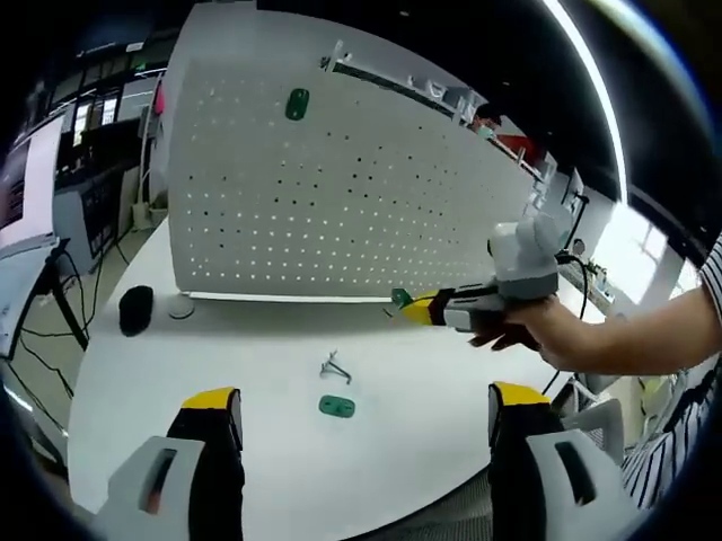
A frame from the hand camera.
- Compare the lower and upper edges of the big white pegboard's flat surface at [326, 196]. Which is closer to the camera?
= upper
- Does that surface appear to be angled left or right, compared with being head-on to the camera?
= right
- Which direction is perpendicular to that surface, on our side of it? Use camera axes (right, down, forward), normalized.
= (0.32, 0.55, -0.77)
